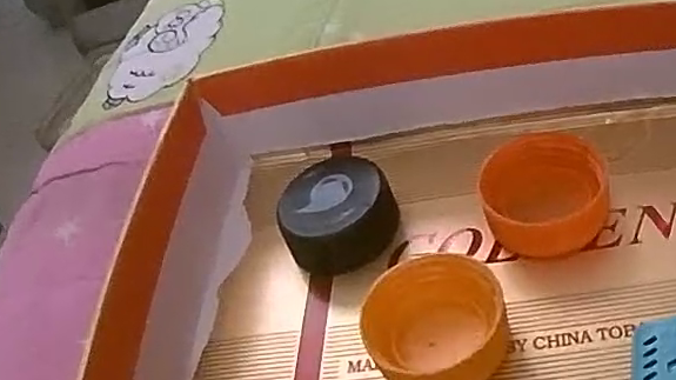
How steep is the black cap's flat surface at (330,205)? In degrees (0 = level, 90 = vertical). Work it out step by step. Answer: Normal (right, down, forward): (-0.30, -0.69, -0.65)
Up: (-0.31, -0.71, -0.64)
Result: 1°
